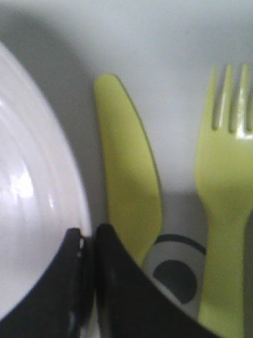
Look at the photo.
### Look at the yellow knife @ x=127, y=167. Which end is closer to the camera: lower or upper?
Lower

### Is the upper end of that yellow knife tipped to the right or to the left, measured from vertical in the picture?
Left

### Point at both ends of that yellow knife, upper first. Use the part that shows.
x=112, y=72 and x=142, y=265

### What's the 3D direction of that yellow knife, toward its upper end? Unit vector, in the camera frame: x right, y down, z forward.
x=-0.15, y=-0.98, z=0.15

